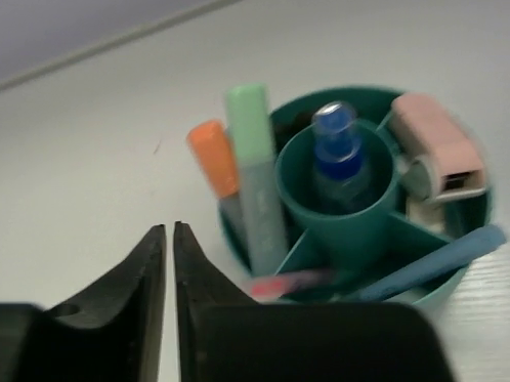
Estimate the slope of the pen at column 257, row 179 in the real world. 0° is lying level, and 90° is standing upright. 38 deg
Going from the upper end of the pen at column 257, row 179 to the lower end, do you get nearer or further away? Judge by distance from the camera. Further away
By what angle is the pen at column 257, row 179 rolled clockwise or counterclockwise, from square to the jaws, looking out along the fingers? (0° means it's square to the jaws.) 11 deg counterclockwise
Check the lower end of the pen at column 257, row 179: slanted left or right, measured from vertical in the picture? Right
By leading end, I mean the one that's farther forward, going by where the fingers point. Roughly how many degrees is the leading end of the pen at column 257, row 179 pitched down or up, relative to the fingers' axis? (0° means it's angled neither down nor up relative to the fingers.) 47 deg up
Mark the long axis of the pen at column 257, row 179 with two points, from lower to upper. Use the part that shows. column 271, row 274 and column 244, row 85
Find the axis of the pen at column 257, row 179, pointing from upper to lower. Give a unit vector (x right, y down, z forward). [0.13, 0.98, 0.17]
